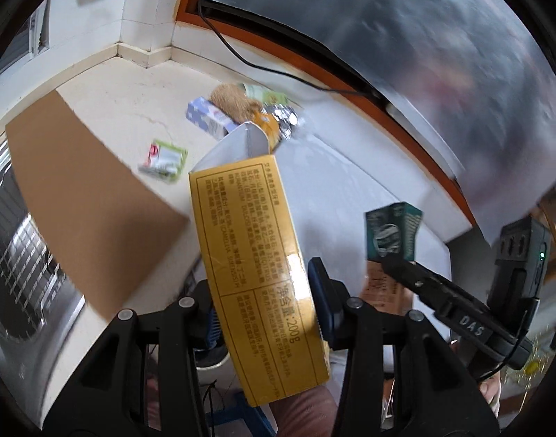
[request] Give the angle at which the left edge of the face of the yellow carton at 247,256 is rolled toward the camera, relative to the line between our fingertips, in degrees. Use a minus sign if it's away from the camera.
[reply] 6
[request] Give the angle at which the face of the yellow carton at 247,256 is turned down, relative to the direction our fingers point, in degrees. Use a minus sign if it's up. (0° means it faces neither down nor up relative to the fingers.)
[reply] -28
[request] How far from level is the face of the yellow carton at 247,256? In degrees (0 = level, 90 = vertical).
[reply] 26 degrees
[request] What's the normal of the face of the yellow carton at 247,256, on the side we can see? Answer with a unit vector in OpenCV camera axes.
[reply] (0.14, -0.17, -0.98)
